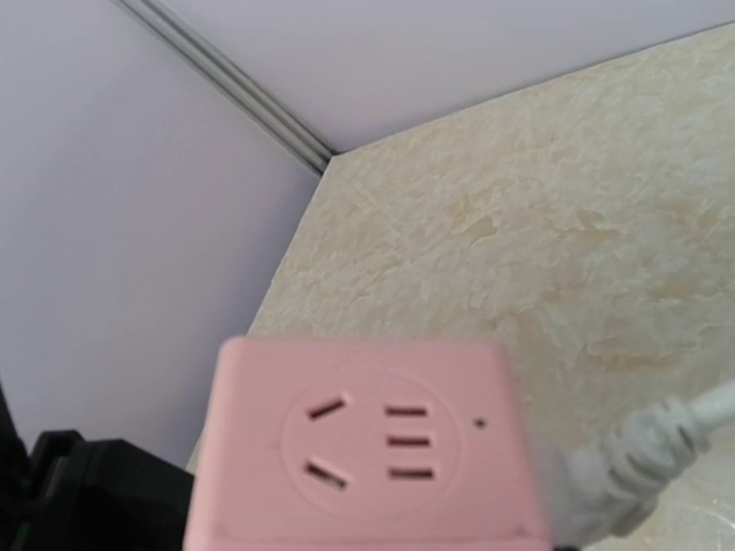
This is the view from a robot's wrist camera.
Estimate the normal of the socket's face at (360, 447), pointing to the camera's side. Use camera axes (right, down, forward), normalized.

x=0.06, y=-0.78, z=-0.62

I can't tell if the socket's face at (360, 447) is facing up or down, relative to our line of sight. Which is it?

up

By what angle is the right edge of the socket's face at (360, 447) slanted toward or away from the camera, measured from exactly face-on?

away by 4 deg

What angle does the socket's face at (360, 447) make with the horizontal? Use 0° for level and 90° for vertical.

45 deg

